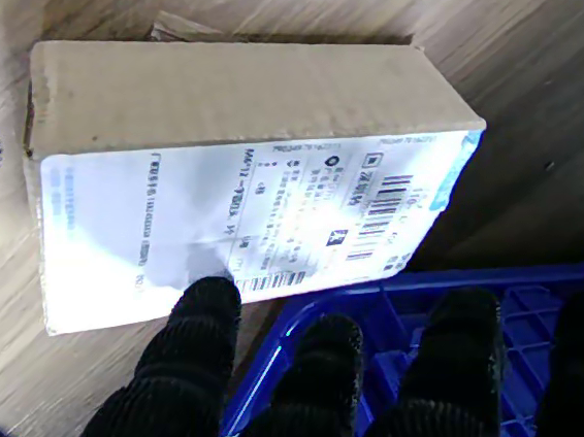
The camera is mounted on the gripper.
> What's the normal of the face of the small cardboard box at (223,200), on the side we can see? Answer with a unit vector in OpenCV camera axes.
[0.33, 0.71, -0.62]
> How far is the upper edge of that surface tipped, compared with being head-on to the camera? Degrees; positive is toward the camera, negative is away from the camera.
46
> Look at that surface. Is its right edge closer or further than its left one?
further
